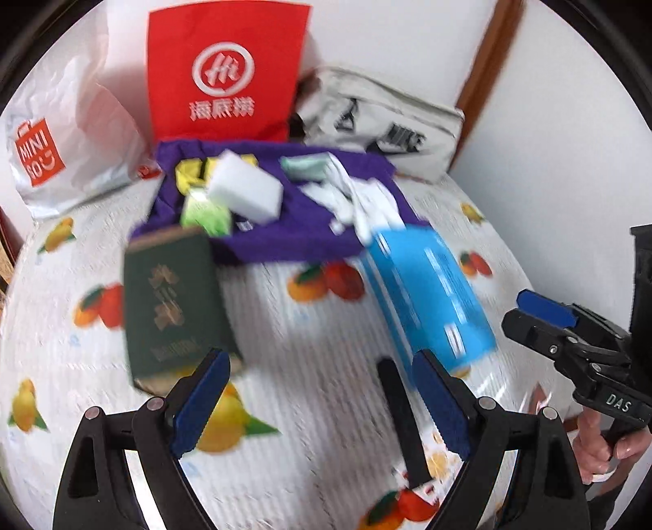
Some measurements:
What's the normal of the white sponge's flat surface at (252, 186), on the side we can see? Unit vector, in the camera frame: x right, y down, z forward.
x=0.77, y=-0.13, z=-0.63
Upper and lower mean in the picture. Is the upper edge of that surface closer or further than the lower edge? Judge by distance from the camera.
further
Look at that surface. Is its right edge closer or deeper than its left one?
deeper
